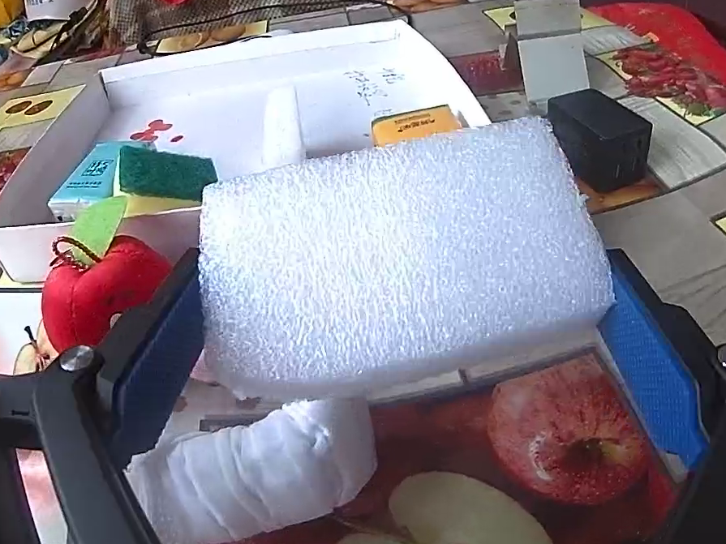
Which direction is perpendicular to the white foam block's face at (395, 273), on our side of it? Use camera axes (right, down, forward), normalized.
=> [-0.07, -0.28, -0.96]
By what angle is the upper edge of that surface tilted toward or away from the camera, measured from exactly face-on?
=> Away from the camera by 16°.
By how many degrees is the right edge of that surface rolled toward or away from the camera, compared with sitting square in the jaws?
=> 0°.
